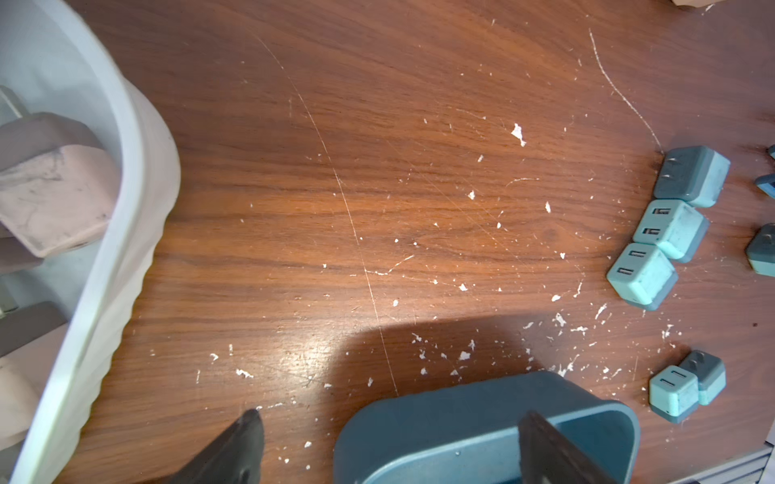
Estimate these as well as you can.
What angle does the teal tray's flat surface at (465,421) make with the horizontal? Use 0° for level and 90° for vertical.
80°.
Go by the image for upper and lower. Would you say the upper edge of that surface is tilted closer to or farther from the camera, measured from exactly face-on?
Farther.
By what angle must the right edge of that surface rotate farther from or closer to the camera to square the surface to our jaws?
Turn it farther from the camera by 1°.
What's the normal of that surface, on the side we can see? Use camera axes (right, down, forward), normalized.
x=-0.02, y=-1.00, z=-0.02
